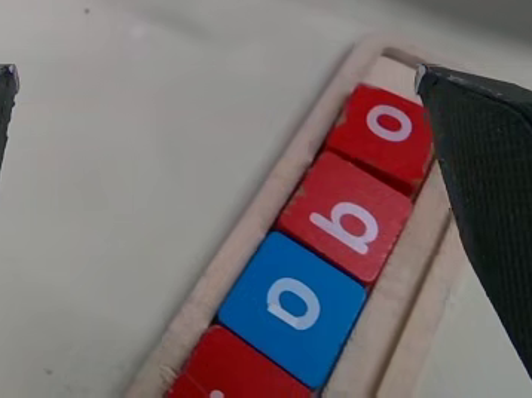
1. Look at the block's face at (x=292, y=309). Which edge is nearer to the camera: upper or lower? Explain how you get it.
Normal (right, down, forward): (0.13, -0.42, -0.90)
Result: lower
